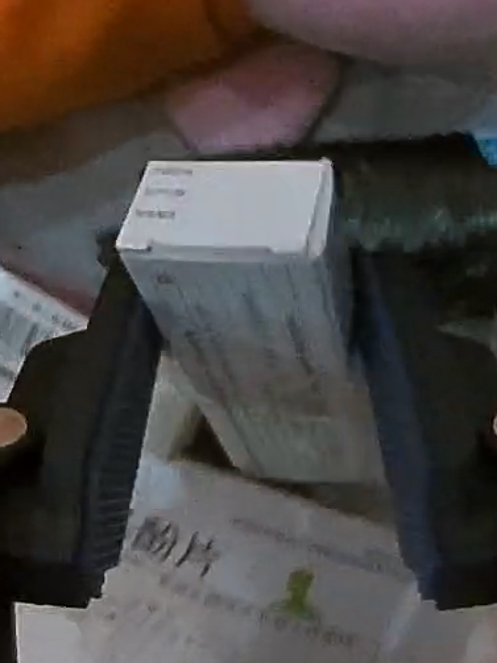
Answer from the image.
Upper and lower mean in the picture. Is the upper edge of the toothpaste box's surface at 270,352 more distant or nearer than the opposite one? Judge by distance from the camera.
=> Nearer.
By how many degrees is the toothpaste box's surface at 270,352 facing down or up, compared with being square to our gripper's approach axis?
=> 20 deg down.
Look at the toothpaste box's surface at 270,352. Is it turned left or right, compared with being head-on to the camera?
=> Left.
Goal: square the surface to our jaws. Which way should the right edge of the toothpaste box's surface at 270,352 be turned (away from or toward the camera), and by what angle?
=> Turn it 6 deg away from the camera.
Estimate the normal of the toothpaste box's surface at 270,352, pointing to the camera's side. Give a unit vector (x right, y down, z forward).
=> x=-0.11, y=0.81, z=-0.58
